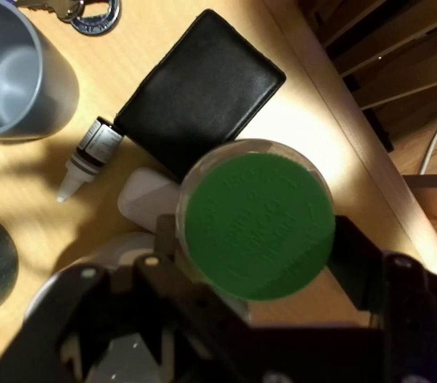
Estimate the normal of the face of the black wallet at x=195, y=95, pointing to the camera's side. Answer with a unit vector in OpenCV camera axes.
x=-0.03, y=0.08, z=-1.00
